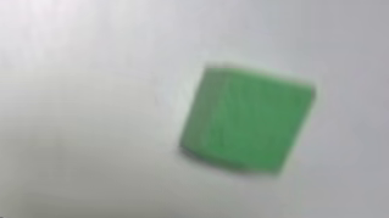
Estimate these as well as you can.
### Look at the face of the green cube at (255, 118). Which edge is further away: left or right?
Right

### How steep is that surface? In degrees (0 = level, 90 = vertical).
8 degrees

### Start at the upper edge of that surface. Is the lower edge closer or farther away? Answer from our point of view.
Farther away

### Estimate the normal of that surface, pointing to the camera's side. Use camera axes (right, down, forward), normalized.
[0.12, 0.14, -0.98]

